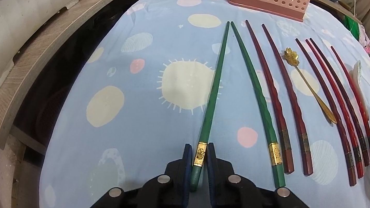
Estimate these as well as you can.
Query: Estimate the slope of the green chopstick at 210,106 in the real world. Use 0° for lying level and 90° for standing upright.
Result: 0°
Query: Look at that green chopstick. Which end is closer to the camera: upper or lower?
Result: lower
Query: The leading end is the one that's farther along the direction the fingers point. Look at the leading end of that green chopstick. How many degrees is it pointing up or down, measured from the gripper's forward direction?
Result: 43° up
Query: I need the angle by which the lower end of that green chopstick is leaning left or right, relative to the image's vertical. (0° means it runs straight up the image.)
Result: 12° left
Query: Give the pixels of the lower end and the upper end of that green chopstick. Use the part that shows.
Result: 191,191 and 228,21
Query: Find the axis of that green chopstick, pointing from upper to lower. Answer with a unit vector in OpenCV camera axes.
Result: (-0.26, 0.82, -0.51)
